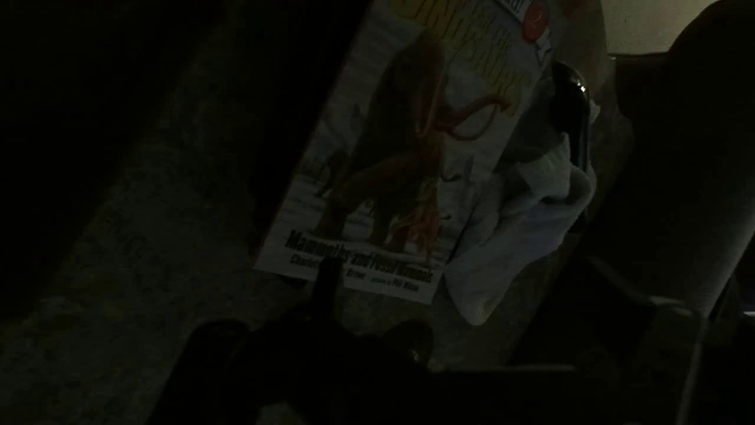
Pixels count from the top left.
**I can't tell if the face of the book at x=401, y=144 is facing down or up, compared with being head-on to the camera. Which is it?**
down

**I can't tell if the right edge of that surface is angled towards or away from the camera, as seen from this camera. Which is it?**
away

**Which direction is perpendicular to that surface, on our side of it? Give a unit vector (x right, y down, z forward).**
(0.61, 0.35, -0.71)

